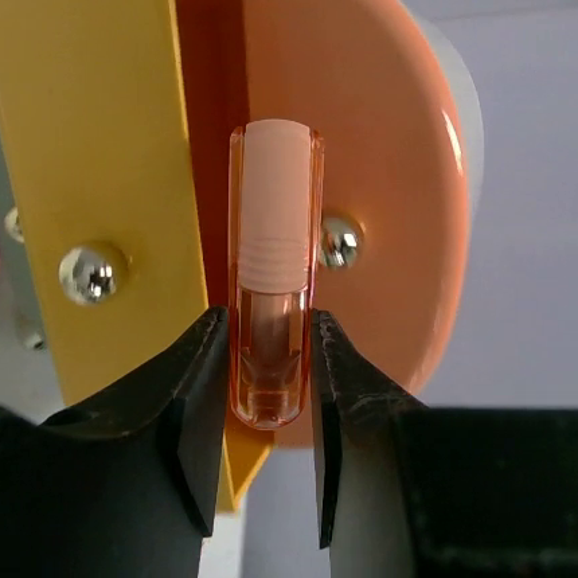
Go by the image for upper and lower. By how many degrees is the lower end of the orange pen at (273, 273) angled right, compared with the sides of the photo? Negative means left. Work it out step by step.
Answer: Ends: lower (264, 428); upper (281, 120)
Result: -3
